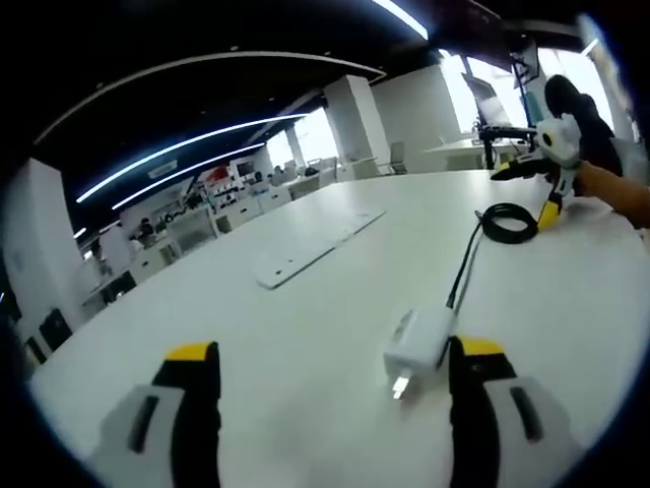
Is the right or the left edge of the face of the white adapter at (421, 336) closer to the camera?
the right edge
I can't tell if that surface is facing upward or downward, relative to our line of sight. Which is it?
upward
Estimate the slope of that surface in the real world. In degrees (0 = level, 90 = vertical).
7 deg
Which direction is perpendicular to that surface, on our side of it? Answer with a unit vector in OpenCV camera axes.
(-0.39, -0.87, -0.30)
